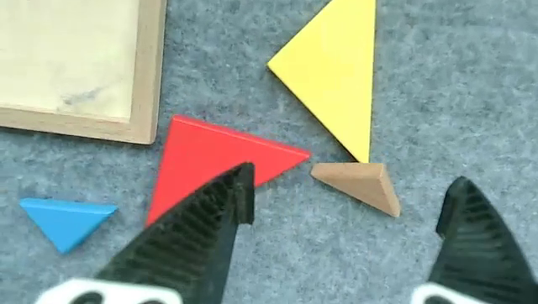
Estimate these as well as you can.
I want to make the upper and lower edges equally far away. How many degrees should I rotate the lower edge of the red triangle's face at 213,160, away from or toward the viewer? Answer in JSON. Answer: {"turn": "toward", "degrees": 15}
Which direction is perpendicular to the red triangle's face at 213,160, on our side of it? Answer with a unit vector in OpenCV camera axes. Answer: (-0.06, 0.23, -0.97)
